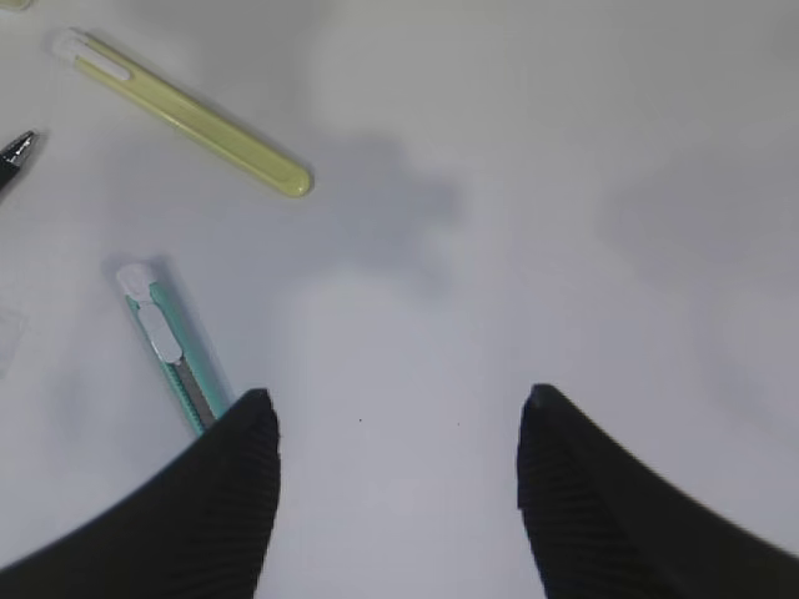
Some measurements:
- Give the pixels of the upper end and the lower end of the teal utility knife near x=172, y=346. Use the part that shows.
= x=129, y=265 and x=213, y=426
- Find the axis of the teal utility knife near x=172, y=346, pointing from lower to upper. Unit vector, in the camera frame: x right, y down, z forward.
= (-0.44, -0.89, -0.10)
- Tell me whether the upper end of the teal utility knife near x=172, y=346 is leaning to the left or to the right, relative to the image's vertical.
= Left
